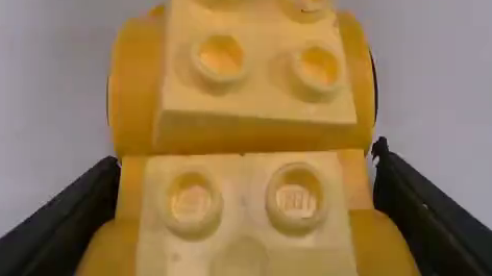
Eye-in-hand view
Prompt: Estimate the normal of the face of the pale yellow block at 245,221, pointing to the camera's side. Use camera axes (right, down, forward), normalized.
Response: [0.03, -0.26, -0.96]

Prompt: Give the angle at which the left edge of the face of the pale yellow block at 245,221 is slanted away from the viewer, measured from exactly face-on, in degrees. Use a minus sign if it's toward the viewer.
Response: -2

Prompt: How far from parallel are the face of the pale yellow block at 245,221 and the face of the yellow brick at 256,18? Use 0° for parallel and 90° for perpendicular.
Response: 8°

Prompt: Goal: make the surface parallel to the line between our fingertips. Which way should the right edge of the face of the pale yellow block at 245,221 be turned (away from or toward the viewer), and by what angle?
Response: Turn it 2° toward the viewer

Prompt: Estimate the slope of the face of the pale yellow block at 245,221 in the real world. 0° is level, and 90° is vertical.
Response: 4°

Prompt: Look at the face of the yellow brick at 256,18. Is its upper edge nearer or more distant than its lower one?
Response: More distant

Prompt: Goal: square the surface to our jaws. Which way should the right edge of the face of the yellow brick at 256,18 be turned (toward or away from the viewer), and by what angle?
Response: Turn it 10° toward the viewer

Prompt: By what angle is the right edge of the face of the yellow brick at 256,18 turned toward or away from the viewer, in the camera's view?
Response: 12° away

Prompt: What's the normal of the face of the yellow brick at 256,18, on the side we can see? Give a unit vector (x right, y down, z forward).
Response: [0.16, -0.20, -0.97]

